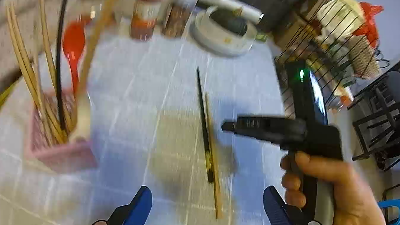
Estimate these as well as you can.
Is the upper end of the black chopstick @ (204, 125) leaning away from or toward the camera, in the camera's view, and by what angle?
Away by 31°.
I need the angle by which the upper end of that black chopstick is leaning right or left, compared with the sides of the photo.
Left by 7°.
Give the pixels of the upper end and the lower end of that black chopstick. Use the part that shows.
(196, 67) and (211, 182)
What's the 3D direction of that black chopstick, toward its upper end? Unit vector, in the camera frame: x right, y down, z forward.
x=-0.10, y=-0.84, z=0.53
